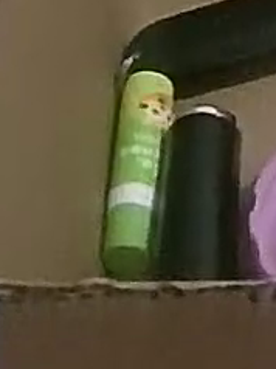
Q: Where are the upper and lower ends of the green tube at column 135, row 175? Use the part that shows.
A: column 148, row 70 and column 123, row 281
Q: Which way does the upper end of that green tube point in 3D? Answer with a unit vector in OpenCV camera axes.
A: x=0.09, y=-0.78, z=0.62
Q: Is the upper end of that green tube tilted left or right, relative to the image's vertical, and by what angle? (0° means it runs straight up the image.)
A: right by 7°
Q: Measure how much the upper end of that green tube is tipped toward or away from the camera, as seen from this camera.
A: away by 39°
